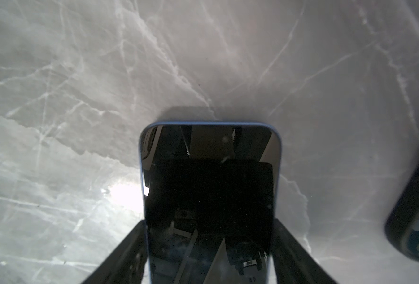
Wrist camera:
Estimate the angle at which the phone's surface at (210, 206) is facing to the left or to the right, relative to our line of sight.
0 degrees
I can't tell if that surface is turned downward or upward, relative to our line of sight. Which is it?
down
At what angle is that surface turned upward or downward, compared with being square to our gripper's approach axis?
up by 20 degrees
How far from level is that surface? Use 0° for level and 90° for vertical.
4 degrees
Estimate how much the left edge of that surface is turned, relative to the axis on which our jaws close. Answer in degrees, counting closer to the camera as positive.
-2
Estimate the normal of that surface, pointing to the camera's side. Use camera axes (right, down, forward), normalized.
x=0.00, y=0.14, z=-0.99
